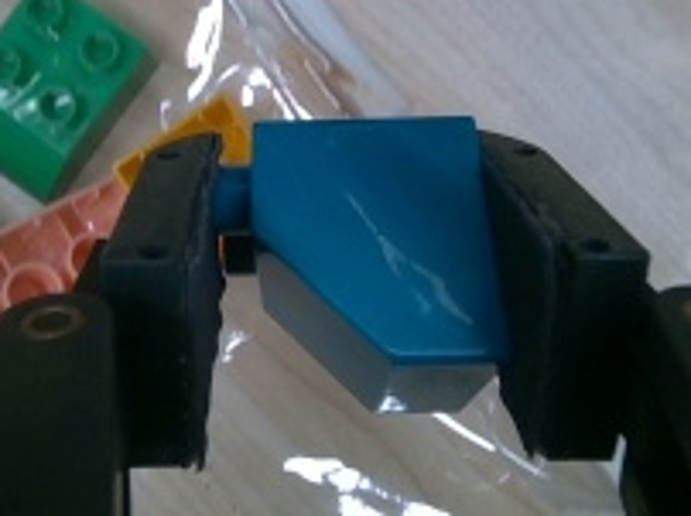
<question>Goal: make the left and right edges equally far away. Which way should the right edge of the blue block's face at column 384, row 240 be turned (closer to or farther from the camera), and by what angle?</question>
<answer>turn it closer to the camera by 5 degrees</answer>
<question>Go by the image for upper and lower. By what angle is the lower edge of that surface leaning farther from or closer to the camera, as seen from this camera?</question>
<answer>closer by 26 degrees</answer>
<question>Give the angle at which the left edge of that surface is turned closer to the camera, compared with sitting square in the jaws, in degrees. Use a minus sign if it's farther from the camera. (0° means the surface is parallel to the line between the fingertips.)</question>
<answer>-3</answer>
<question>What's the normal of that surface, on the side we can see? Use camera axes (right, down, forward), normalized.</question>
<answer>x=0.03, y=-0.41, z=-0.91</answer>
